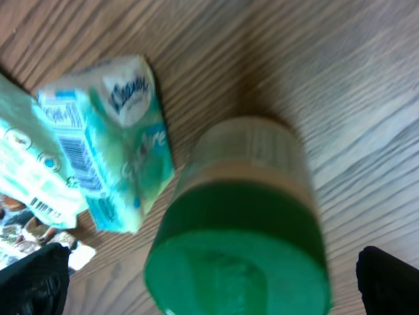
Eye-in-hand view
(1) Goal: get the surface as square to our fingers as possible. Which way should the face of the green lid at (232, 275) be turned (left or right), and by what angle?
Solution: Turn it right by 5 degrees
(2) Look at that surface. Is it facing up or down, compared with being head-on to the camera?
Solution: Down
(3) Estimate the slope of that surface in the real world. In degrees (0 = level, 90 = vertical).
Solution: 13 degrees
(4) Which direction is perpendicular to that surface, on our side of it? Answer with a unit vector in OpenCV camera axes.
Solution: x=-0.13, y=0.32, z=-0.94
